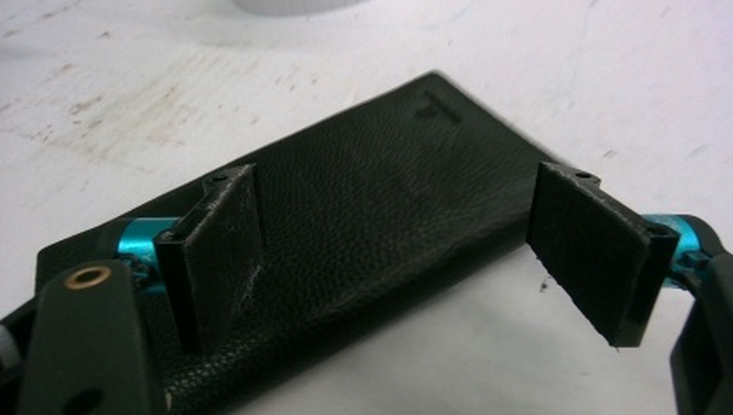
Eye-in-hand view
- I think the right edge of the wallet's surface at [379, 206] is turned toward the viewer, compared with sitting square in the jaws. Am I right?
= Yes.
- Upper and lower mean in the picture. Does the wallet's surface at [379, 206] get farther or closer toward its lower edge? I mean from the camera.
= Closer.
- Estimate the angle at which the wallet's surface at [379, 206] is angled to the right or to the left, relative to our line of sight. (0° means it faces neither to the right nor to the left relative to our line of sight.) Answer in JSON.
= {"direction": "left", "degrees": 11}
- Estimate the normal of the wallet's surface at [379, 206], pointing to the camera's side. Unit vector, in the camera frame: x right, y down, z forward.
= (-0.17, -0.61, -0.77)
